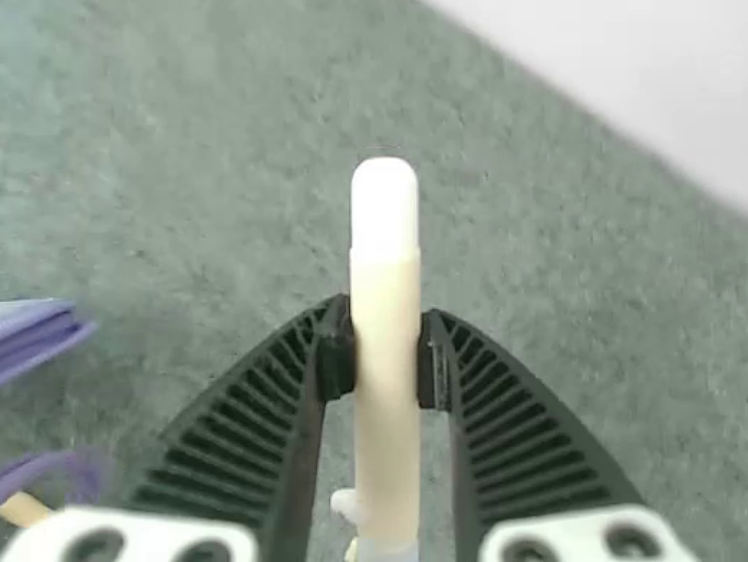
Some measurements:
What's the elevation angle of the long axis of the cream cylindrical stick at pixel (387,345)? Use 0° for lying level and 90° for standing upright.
36°
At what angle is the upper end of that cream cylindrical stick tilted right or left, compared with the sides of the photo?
0°
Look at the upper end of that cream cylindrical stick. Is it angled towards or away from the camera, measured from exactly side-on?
towards
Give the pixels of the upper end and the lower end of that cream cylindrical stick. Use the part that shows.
(387,157) and (387,558)
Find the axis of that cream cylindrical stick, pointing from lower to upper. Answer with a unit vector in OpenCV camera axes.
x=-0.01, y=-0.93, z=-0.36
